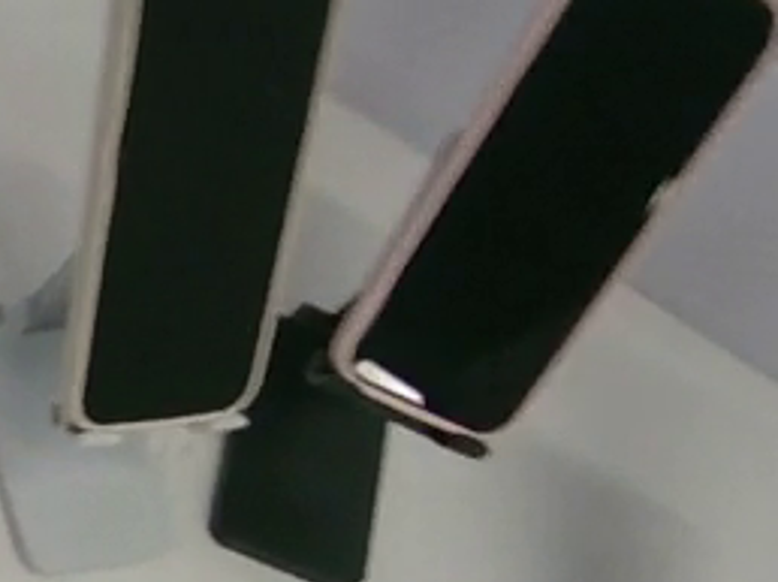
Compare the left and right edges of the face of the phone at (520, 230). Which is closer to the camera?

Left.

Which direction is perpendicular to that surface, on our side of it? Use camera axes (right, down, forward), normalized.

(0.34, 0.20, -0.92)

